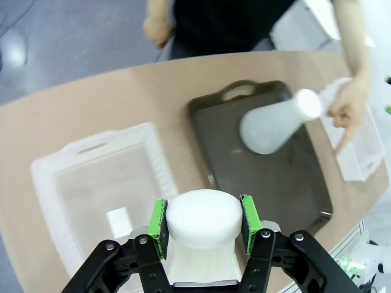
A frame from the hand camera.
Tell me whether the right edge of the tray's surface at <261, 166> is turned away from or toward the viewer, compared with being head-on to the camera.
away from the viewer
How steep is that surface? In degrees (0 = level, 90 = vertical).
0°
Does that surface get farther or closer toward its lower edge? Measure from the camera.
closer
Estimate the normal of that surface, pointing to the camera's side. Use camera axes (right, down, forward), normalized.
x=0.28, y=-0.21, z=-0.93
